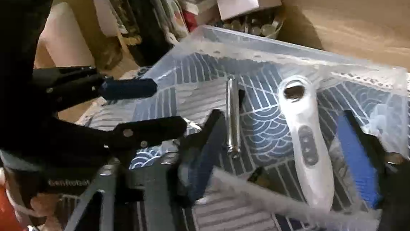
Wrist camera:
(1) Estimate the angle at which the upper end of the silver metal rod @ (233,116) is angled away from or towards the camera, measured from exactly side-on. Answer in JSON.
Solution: {"direction": "away", "degrees": 38}
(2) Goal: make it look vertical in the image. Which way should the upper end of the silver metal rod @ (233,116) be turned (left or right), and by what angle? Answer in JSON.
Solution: {"turn": "right", "degrees": 2}
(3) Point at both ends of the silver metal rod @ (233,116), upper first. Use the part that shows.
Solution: (232,75) and (234,157)
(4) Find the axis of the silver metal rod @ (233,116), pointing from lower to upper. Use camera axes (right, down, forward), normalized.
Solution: [0.08, -0.80, 0.60]
